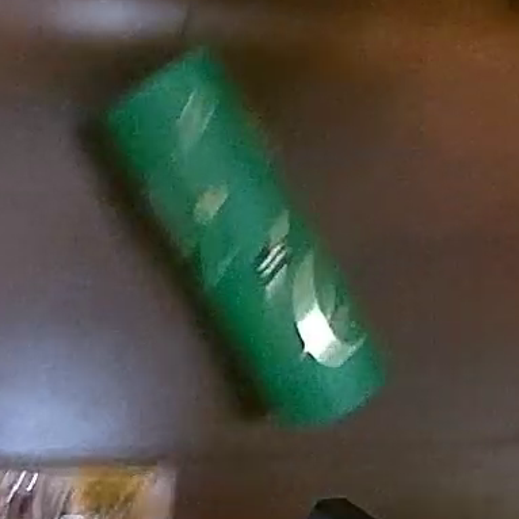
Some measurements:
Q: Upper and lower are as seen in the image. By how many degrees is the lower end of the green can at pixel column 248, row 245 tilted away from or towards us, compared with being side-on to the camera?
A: away from us by 9°
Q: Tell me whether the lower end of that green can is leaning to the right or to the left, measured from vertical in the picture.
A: to the right
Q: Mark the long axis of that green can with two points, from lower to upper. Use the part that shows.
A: column 334, row 420 and column 155, row 72
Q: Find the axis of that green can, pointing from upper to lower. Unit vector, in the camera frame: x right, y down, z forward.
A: (0.45, 0.88, 0.16)
